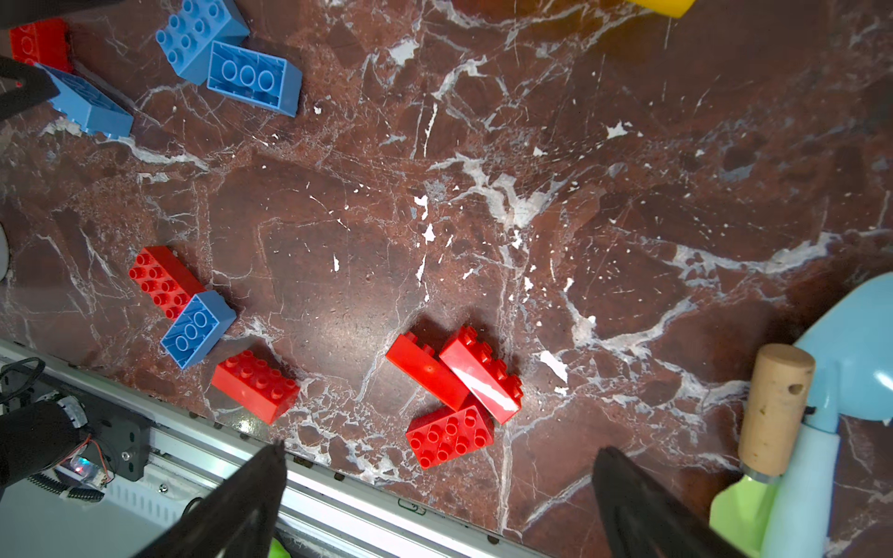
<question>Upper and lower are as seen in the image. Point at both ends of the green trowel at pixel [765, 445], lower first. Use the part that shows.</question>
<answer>[736, 549] and [792, 346]</answer>
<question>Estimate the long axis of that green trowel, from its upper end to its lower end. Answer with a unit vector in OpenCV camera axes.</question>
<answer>[0.15, 0.92, 0.36]</answer>
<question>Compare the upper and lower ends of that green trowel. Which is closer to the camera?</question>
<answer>Upper.</answer>
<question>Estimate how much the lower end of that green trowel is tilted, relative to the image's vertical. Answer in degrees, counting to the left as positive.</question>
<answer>15</answer>
